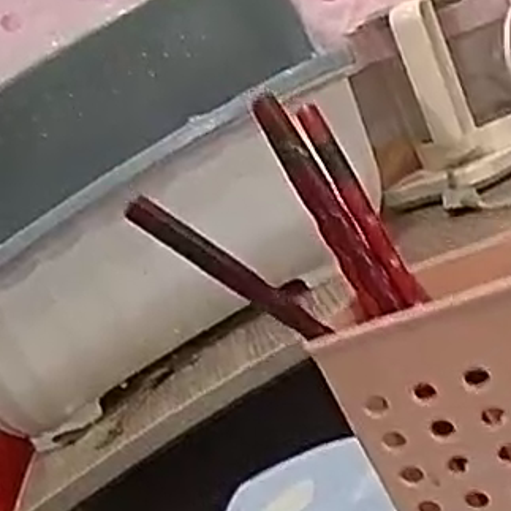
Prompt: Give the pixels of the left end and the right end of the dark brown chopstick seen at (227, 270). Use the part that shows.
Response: (127, 204) and (328, 338)

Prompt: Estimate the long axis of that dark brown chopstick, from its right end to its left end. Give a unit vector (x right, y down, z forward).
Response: x=-0.80, y=-0.58, z=-0.13

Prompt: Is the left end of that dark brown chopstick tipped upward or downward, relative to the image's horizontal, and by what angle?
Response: 34° up

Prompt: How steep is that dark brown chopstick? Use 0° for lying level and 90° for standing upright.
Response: 65°

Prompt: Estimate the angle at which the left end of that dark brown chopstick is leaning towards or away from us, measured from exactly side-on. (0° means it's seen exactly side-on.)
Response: 7° towards

